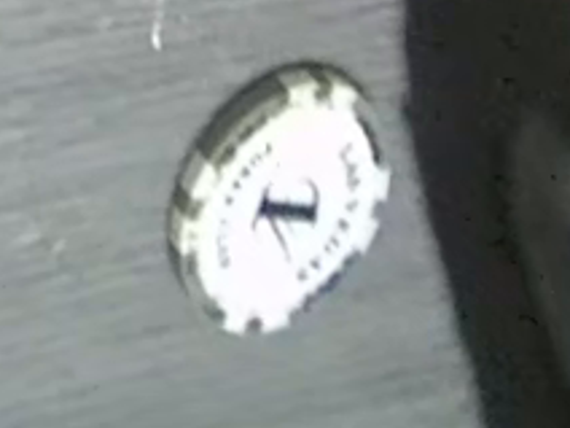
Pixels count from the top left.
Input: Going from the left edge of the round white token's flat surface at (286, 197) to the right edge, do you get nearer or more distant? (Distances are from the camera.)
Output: more distant
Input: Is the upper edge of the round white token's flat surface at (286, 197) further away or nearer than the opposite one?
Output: nearer
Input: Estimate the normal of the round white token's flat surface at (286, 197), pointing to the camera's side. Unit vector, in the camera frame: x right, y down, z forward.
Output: x=0.59, y=0.59, z=-0.55
